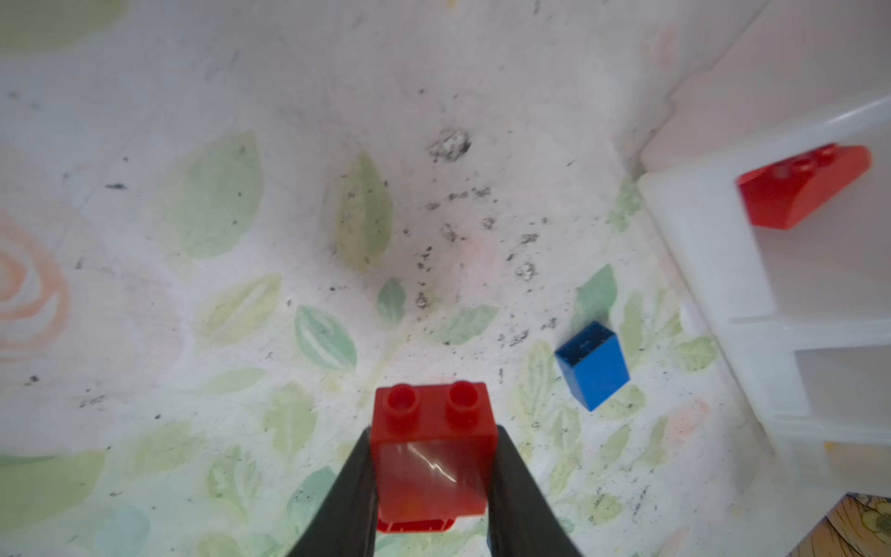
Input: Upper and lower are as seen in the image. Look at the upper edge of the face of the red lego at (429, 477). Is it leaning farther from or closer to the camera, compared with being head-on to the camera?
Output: closer to the camera
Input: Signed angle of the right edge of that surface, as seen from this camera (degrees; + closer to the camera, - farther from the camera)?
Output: -4
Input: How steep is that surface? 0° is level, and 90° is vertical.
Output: 16 degrees
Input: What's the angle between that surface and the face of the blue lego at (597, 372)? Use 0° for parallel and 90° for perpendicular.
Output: 15 degrees
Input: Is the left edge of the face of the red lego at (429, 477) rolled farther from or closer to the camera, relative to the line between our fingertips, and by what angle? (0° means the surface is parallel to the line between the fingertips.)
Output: 3 degrees closer to the camera
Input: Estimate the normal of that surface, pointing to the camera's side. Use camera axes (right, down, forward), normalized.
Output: (0.08, 0.41, -0.91)
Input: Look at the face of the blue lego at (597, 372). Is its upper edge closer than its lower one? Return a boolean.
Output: true
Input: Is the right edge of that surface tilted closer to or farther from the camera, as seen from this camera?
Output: farther from the camera
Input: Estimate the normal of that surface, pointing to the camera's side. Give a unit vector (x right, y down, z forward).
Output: (0.32, 0.31, -0.89)
